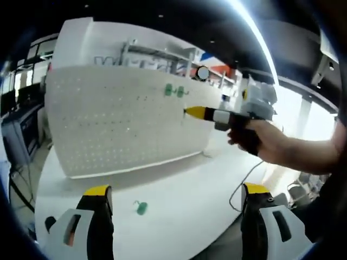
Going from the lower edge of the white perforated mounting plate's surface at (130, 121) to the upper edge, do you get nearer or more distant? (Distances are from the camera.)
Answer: nearer
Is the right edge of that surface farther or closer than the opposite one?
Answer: farther
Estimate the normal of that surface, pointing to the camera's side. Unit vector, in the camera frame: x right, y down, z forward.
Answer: (0.55, 0.41, -0.73)
